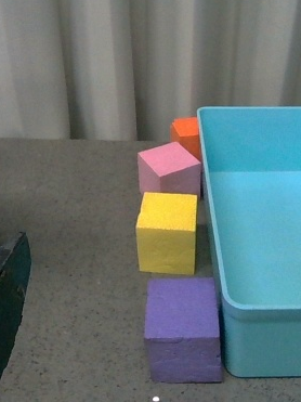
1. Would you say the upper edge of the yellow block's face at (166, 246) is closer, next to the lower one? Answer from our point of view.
yes
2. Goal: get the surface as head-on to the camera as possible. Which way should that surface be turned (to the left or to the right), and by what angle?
turn it 9° to the right
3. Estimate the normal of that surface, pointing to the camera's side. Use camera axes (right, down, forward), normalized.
[-0.14, 0.63, -0.76]
